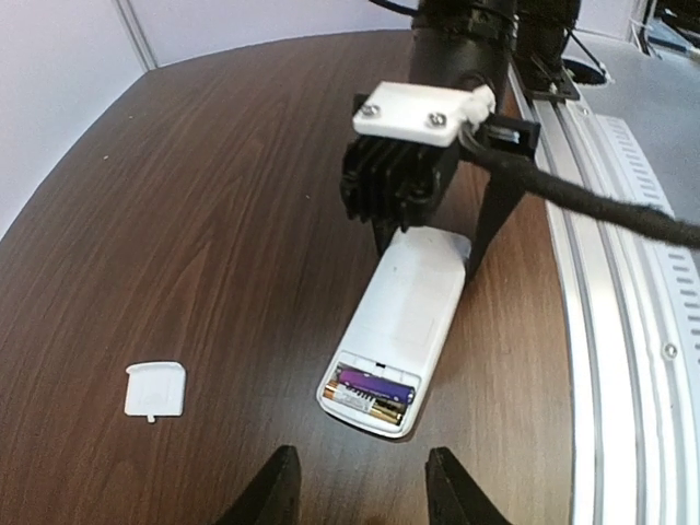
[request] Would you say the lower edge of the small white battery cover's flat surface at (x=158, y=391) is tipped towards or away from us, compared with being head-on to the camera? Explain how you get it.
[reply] Normal (right, down, forward): (-0.14, -0.57, -0.81)
Result: Towards.
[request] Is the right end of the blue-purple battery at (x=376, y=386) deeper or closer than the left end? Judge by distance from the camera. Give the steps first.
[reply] Ends: right (x=413, y=398); left (x=339, y=373)
Axis, left to right (right, down, forward): (0.91, 0.23, -0.34)
Result: Closer.
